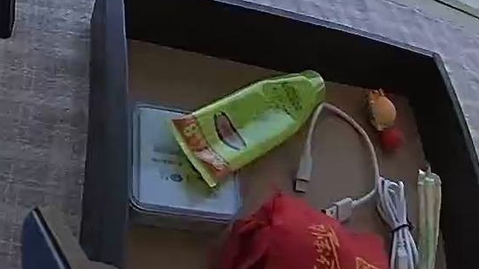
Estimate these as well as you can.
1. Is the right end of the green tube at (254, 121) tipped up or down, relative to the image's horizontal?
up
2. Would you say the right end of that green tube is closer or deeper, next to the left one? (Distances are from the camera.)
deeper
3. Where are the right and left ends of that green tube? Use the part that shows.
(322, 78) and (183, 161)
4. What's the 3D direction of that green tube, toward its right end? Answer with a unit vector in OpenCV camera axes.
(0.60, -0.32, 0.73)
